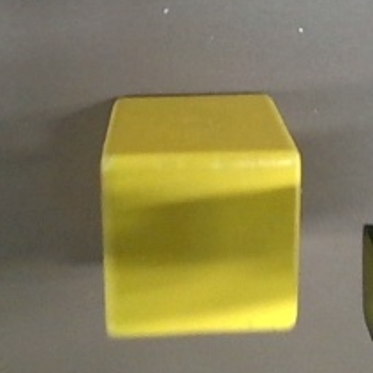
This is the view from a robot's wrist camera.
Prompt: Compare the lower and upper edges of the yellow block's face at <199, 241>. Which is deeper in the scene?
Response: The lower edge

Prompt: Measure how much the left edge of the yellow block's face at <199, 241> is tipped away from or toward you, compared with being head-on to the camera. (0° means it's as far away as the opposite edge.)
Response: Toward me by 2 degrees

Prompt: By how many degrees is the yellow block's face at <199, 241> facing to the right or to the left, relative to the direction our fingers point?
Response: To the right by 2 degrees

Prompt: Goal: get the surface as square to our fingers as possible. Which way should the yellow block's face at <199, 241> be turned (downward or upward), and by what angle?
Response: Turn it upward by 2 degrees

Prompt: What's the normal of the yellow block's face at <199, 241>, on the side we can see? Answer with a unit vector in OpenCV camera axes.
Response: (0.01, 0.41, -0.91)

